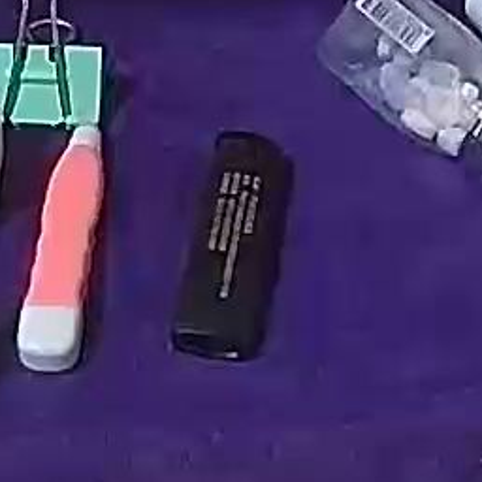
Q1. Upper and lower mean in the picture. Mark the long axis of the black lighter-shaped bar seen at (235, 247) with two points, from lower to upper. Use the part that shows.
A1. (217, 362) and (253, 133)

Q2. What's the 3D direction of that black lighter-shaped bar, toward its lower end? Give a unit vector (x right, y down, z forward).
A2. x=-0.11, y=0.75, z=-0.66

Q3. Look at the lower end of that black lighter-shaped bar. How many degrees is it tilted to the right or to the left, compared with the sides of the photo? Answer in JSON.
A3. {"direction": "left", "degrees": 9}

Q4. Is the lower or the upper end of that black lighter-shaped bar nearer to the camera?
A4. the lower end

